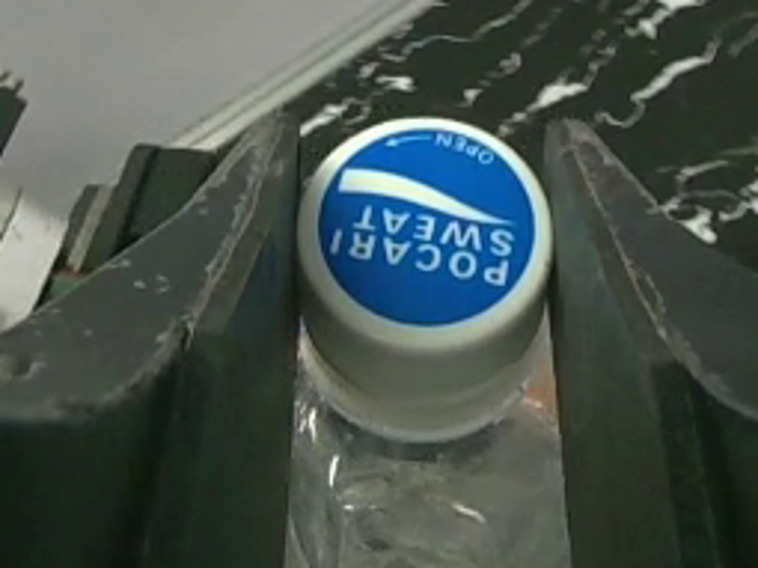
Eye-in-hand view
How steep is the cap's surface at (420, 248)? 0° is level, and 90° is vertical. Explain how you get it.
Normal (right, down, forward): (0.04, -0.37, -0.93)
Up: (-0.27, -0.43, -0.86)
Result: 19°

